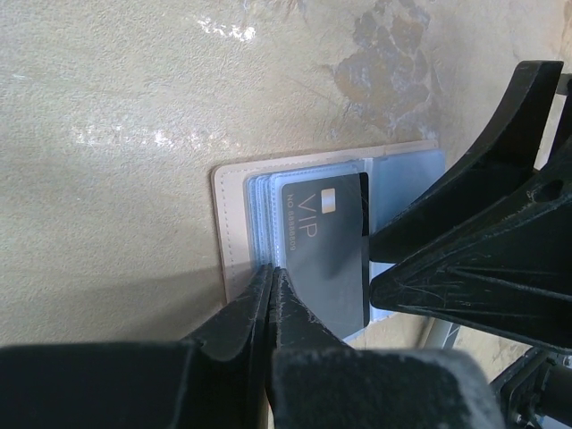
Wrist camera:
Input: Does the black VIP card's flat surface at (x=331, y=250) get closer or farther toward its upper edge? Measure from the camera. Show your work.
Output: Normal (right, down, forward): [0.59, 0.11, -0.80]
Result: closer
